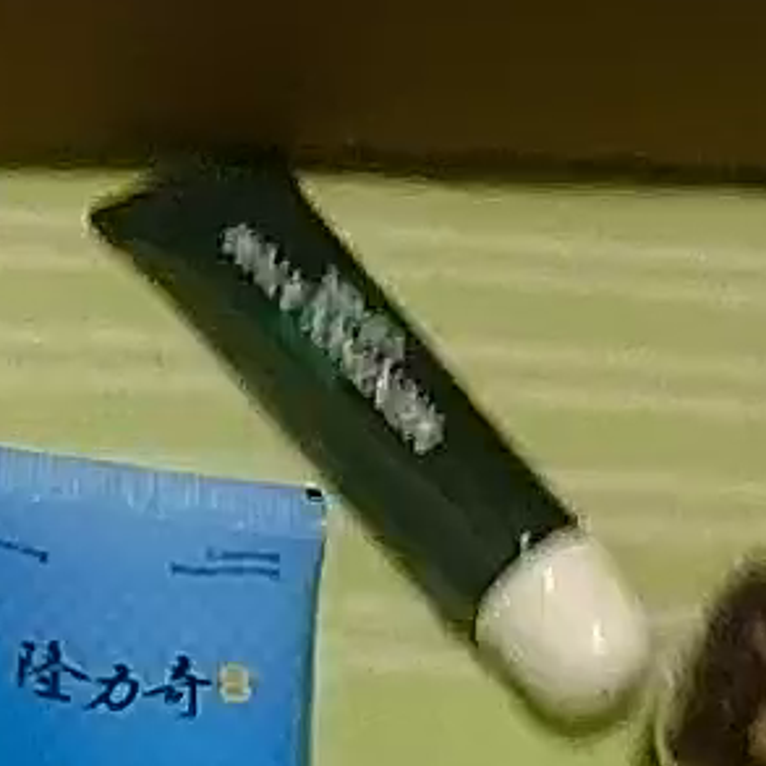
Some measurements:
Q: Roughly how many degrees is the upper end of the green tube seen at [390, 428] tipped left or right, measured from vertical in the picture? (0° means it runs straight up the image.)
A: Left by 39°.
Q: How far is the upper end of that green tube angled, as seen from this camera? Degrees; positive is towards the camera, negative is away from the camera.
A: -23
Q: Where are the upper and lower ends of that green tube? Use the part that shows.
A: [160, 152] and [613, 709]
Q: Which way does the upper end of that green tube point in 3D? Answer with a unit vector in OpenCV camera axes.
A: (-0.58, -0.71, 0.40)
